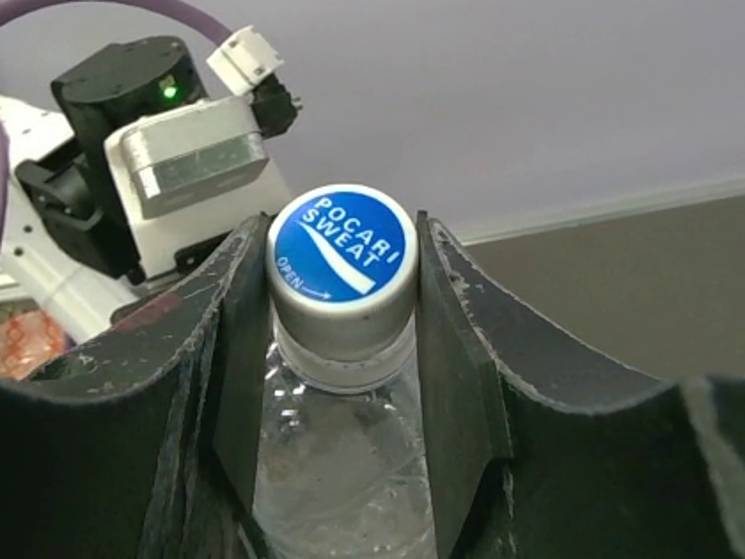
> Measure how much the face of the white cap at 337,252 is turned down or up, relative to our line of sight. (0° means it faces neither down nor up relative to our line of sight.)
Up by 35°
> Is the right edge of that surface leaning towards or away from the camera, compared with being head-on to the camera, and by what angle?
Towards by 5°
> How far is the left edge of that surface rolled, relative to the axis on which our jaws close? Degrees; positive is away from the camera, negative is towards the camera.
3
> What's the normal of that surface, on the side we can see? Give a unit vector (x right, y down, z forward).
(-0.03, -0.54, -0.84)
